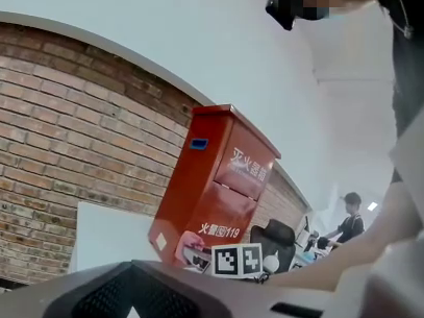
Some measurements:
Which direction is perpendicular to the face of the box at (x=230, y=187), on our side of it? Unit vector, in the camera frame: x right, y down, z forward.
x=0.68, y=0.13, z=-0.72
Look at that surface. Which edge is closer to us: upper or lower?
Upper
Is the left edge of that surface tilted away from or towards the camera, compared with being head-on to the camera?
Towards
